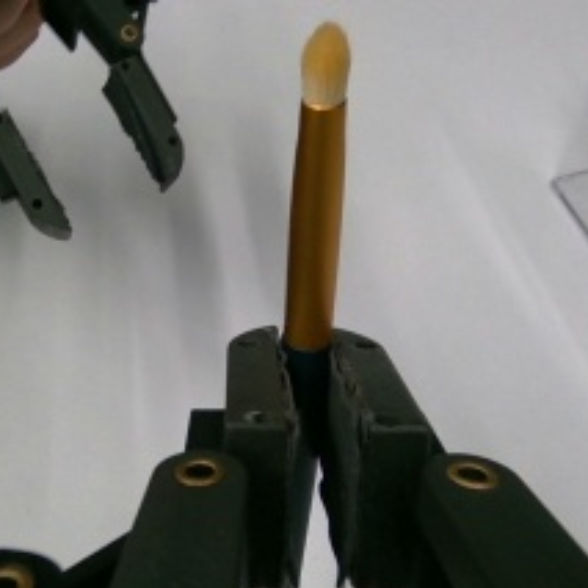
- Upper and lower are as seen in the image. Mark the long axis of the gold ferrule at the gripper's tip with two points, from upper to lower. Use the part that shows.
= (323,103) and (310,350)
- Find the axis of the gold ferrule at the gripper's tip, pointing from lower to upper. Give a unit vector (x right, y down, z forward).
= x=0.04, y=-0.92, z=-0.40
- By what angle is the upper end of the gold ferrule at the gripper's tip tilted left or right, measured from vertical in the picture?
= right by 3°
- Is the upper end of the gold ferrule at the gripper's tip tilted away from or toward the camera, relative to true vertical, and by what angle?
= away by 30°
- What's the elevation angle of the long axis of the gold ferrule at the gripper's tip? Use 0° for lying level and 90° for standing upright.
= 60°
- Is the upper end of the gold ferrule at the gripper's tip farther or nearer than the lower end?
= nearer
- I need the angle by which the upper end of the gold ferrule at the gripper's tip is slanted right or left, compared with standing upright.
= right by 5°
